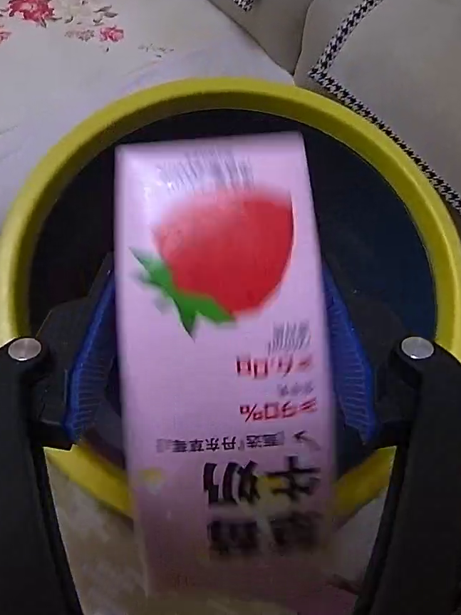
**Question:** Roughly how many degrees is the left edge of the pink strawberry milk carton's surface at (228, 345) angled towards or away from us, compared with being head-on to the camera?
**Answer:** 0°

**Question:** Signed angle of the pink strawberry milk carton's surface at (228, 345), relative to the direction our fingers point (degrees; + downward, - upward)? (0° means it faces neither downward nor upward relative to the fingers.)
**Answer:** -38

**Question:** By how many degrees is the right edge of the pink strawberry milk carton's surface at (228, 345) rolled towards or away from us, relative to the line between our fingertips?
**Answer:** 2° towards

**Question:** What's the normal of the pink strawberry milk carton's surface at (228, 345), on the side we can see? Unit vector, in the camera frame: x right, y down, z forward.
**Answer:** (0.01, -0.06, -1.00)

